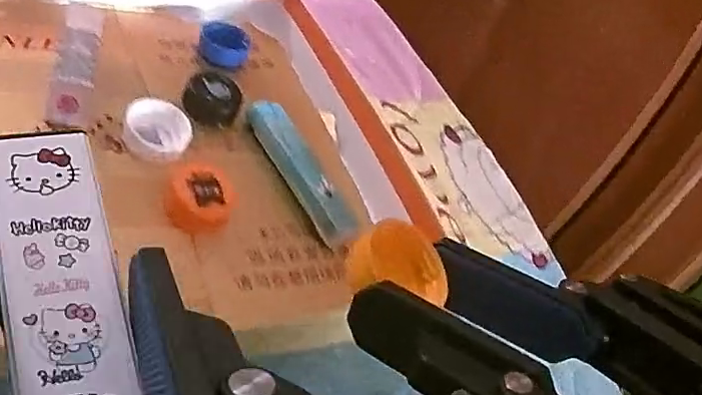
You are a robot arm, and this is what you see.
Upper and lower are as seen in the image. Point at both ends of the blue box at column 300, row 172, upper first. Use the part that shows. column 255, row 102 and column 344, row 244
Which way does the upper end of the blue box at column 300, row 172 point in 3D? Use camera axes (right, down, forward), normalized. [-0.53, -0.80, 0.29]
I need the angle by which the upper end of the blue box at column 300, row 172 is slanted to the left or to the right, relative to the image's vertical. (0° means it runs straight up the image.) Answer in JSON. {"direction": "left", "degrees": 32}
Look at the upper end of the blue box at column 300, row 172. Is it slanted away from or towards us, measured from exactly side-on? away
